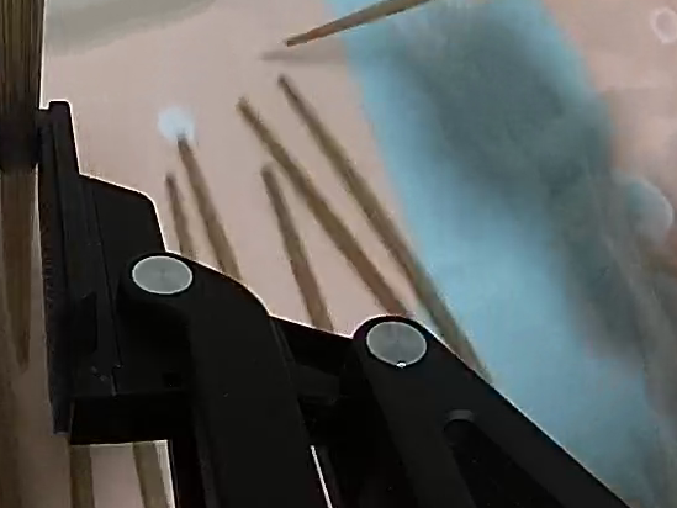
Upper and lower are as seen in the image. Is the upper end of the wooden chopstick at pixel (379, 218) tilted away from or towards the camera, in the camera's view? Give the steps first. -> Ends: upper (280, 75); lower (471, 362)
Axis, lower to upper (right, down, forward): [-0.52, -0.81, 0.27]
Result: away from the camera
